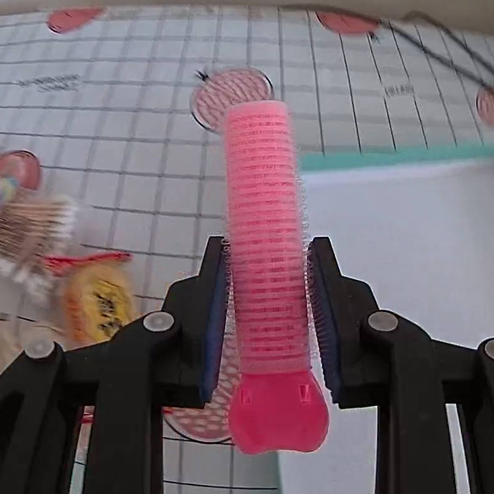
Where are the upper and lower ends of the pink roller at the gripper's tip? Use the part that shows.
column 255, row 101 and column 282, row 453
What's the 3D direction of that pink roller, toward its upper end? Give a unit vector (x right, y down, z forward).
x=-0.06, y=-0.99, z=0.10
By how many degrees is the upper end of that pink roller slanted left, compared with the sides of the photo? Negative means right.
4
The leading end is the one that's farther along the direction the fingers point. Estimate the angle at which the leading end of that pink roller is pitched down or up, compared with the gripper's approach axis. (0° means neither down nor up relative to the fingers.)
Up by 55 degrees
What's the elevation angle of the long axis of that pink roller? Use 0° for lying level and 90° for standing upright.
14 degrees
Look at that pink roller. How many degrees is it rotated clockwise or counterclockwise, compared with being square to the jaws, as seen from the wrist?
Counterclockwise by 5 degrees
